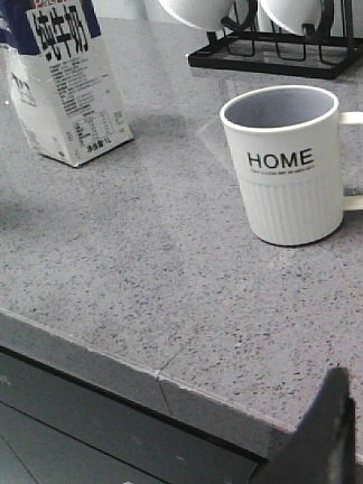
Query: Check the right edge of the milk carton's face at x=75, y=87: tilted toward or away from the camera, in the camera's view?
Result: away from the camera
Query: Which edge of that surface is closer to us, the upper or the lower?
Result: the upper edge
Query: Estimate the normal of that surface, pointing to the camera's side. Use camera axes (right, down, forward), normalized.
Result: [0.59, 0.35, -0.72]
